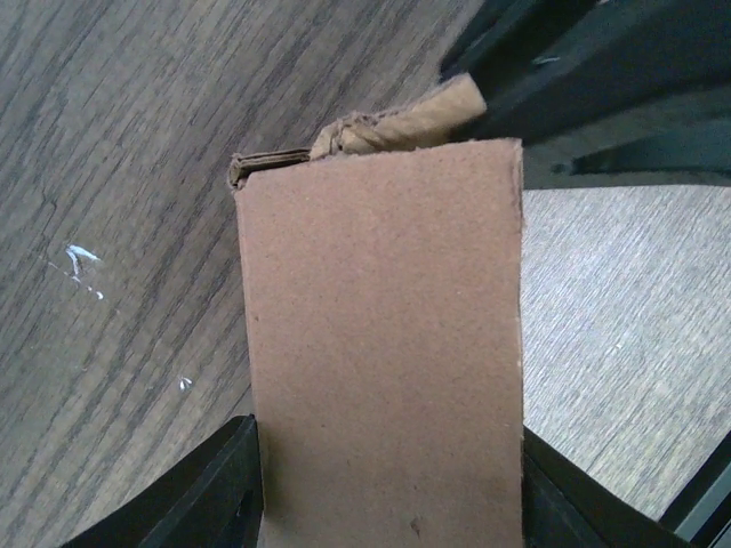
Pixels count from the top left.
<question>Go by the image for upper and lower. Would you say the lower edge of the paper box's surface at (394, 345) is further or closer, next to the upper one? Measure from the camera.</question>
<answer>Further</answer>
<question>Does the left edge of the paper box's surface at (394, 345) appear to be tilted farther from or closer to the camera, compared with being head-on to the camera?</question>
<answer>Farther from the camera</answer>
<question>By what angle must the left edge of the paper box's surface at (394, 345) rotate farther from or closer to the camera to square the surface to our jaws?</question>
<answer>Turn it 23 degrees closer to the camera</answer>
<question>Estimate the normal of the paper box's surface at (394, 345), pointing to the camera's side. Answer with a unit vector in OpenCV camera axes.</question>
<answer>[-0.40, 0.14, -0.90]</answer>
